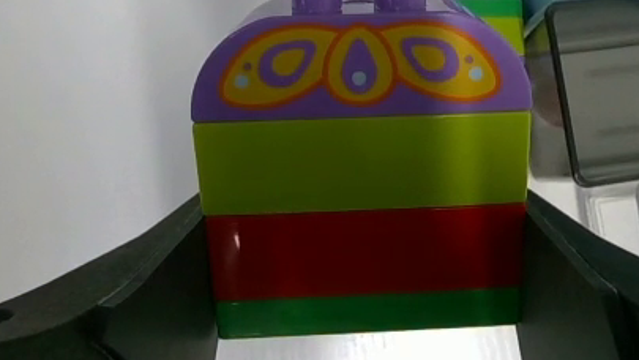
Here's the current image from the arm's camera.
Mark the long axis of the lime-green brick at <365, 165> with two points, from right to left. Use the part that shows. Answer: <532, 154> and <196, 175>
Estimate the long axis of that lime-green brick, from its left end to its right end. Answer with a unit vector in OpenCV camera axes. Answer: x=1.00, y=-0.06, z=-0.05
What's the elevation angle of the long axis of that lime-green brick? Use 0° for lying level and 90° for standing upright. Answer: 2 deg
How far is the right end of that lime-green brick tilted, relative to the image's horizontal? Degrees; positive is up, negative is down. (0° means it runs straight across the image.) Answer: 4
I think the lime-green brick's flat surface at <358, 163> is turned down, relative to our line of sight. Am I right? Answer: yes
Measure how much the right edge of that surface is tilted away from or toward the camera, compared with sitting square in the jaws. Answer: away from the camera by 3 deg
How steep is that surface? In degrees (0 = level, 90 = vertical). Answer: 25 deg
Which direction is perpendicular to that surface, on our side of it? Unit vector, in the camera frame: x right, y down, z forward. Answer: x=-0.02, y=0.41, z=-0.91
